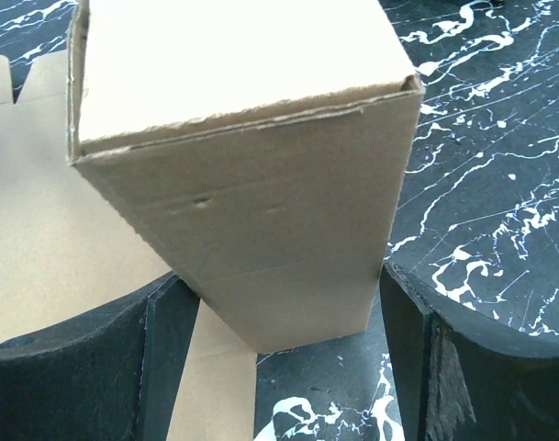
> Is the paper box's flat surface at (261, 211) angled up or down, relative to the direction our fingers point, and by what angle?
11 degrees down.
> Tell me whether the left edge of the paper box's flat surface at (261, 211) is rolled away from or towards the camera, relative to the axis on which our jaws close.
Towards.
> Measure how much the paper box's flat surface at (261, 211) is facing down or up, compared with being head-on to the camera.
58 degrees down.
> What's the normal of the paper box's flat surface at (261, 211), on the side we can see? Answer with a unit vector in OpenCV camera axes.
(0.16, 0.85, -0.50)
